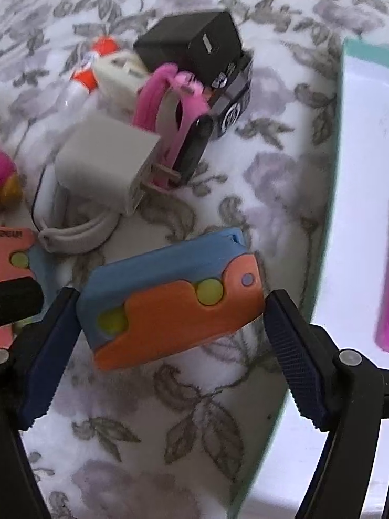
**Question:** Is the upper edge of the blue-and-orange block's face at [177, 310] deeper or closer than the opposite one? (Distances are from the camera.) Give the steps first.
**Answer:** Normal (right, down, forward): x=0.14, y=0.11, z=-0.99
Result: closer

